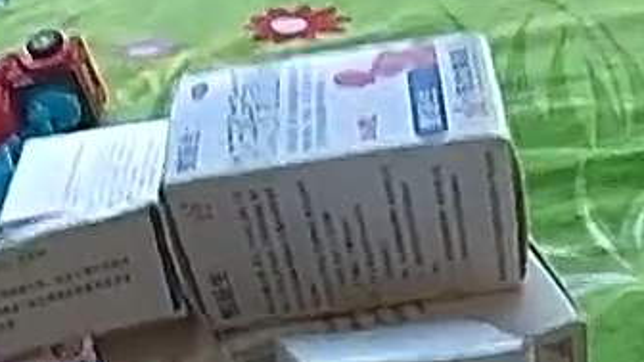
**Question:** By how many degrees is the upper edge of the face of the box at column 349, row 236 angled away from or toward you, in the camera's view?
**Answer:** Toward by 37 deg.

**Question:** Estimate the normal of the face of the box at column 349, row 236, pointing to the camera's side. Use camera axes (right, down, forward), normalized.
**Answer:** x=0.00, y=0.56, z=-0.83

